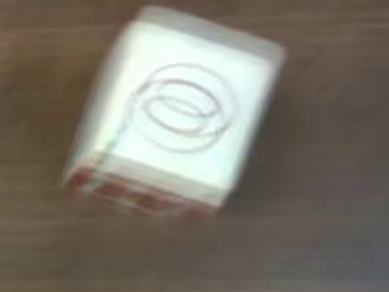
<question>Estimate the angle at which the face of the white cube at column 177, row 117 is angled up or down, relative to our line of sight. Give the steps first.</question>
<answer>Normal (right, down, forward): [0.28, -0.18, -0.94]
Result: Up by 13°</answer>
